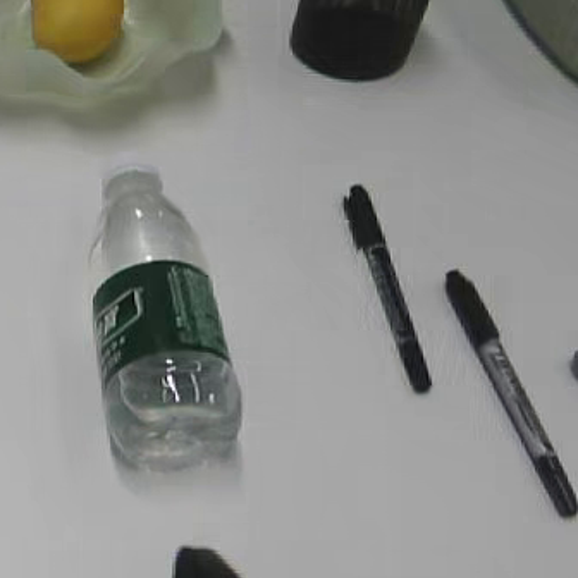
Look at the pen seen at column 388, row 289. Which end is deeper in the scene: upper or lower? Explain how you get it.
Ends: lower column 425, row 392; upper column 351, row 187
Axis, upper to lower (right, down, forward): (0.21, 0.76, -0.62)
Result: upper
